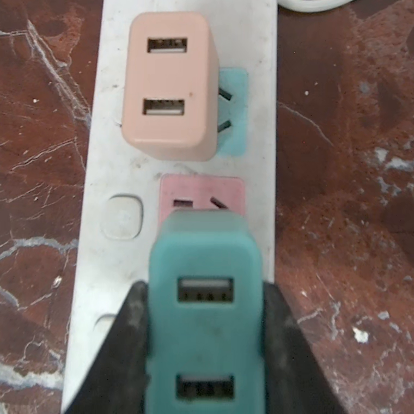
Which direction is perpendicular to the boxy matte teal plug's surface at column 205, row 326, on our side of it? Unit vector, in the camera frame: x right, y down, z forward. [0.00, 0.11, -0.99]
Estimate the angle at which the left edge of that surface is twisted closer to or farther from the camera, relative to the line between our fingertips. Farther from the camera by 2 degrees.
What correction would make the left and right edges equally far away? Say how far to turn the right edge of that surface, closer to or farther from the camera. 0 degrees.
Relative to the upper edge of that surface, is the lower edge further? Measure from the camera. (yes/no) Yes.
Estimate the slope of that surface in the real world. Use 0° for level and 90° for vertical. 5 degrees.
